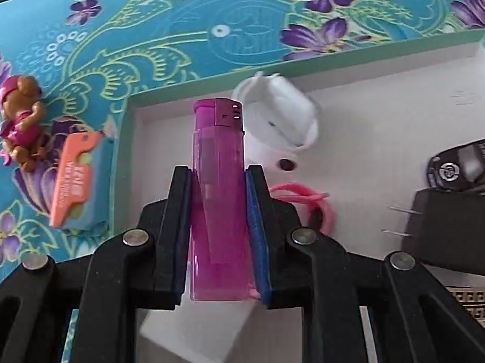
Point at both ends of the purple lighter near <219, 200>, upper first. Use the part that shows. <215, 98> and <223, 300>
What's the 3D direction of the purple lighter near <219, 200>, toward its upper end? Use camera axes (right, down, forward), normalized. [-0.07, -0.97, 0.21]
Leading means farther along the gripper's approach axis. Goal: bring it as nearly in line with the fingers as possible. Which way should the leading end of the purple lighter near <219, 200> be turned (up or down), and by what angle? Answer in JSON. {"turn": "down", "degrees": 47}
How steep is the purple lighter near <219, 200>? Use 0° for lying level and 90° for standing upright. 10 deg.
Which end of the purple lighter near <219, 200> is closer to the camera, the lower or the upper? The lower end.
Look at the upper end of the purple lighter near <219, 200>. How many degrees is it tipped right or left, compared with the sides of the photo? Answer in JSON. {"direction": "left", "degrees": 2}
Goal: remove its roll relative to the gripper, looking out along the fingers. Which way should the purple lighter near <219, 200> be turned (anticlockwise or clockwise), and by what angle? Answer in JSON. {"turn": "clockwise", "degrees": 3}
